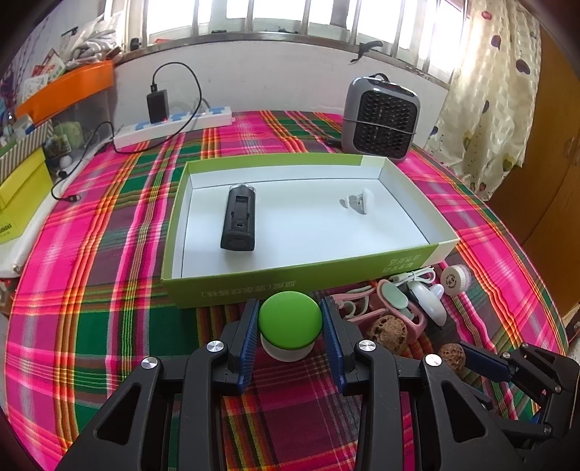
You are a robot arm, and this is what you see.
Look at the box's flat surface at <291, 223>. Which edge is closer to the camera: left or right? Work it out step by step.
Normal (right, down, forward): (0.10, -0.69, -0.72)
Result: left
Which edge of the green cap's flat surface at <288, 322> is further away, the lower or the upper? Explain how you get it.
Normal (right, down, forward): (0.02, -0.62, -0.79)
Result: upper
